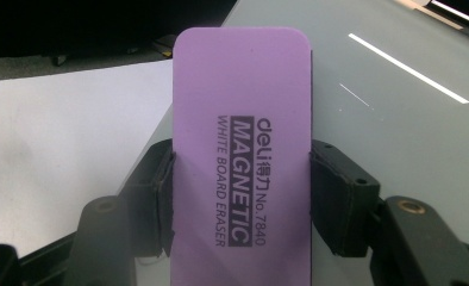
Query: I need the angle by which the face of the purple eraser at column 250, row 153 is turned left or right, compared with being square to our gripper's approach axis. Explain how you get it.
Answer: Normal (right, down, forward): (0.04, -0.06, -1.00)
Fingers: (-0.07, -0.31, 0.95)
Result: left by 2 degrees
